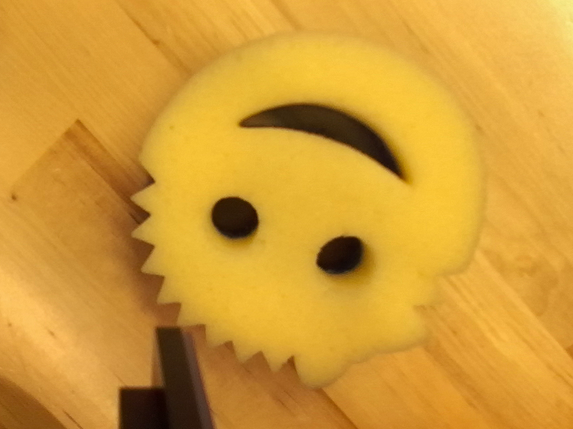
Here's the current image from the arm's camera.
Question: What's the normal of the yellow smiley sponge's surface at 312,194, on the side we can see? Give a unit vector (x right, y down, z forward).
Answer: x=0.06, y=0.11, z=-0.99

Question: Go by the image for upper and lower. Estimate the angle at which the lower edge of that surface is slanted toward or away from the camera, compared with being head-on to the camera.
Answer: 5 degrees away

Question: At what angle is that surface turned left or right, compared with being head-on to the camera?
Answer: 5 degrees right

